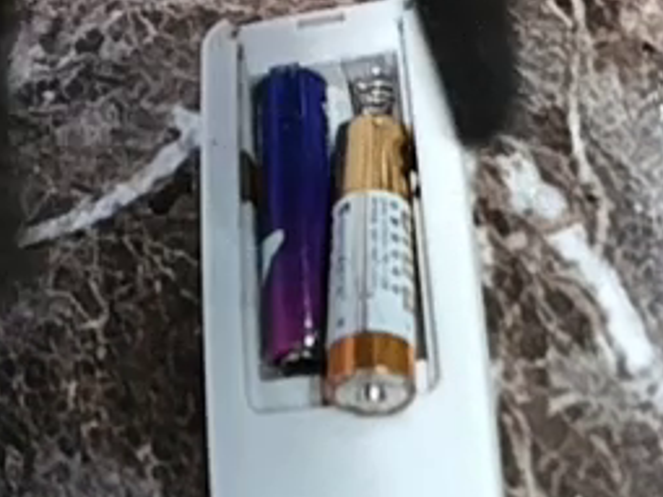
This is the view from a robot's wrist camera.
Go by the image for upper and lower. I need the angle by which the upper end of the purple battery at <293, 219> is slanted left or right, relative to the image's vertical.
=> 2° left.
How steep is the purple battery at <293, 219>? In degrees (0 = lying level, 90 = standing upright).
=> 1°.
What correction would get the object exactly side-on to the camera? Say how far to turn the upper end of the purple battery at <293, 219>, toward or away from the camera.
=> Turn it 27° toward the camera.
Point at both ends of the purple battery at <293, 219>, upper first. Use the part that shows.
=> <290, 66> and <298, 373>
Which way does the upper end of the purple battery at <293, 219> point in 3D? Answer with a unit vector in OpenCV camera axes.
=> [-0.04, -0.91, 0.40]
